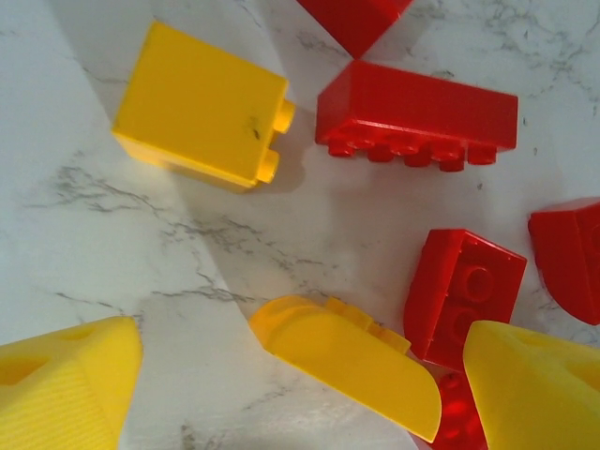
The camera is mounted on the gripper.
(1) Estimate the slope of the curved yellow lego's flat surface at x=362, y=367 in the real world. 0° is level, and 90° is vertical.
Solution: 2 degrees
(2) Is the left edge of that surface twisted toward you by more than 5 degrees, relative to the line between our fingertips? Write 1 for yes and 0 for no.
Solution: 1
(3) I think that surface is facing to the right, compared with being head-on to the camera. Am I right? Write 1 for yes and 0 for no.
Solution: 1
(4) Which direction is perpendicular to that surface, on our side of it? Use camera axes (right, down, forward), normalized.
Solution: [0.26, 0.02, -0.96]
